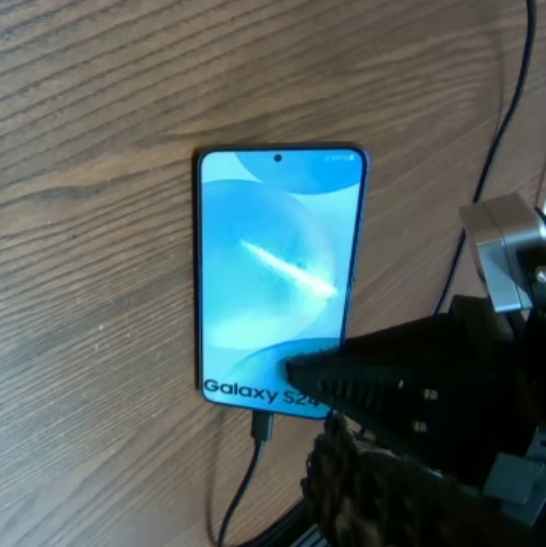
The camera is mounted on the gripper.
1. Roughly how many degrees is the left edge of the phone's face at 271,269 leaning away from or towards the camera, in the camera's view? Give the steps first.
Normal (right, down, forward): x=0.01, y=0.43, z=-0.90
Result: towards by 1°
